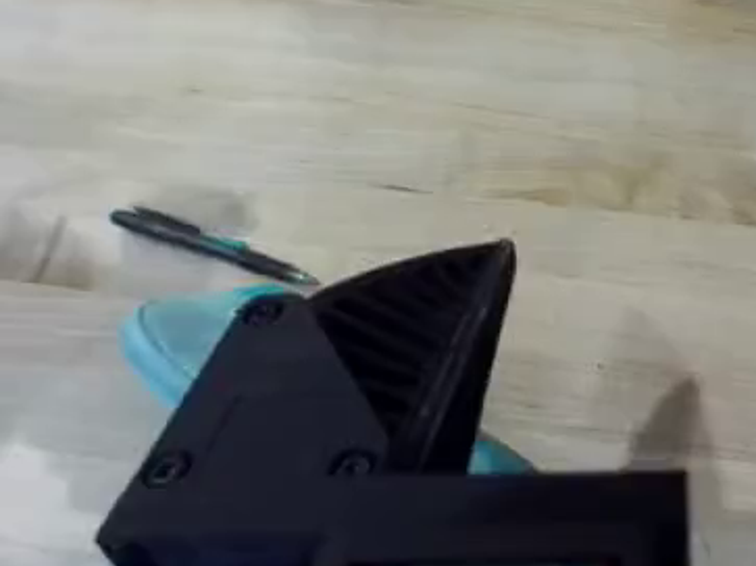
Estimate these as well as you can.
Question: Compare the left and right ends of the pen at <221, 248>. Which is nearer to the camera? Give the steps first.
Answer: Ends: right <317, 283>; left <113, 209>
Axis, left to right (right, down, forward): (0.83, 0.33, -0.45)
Result: the right end

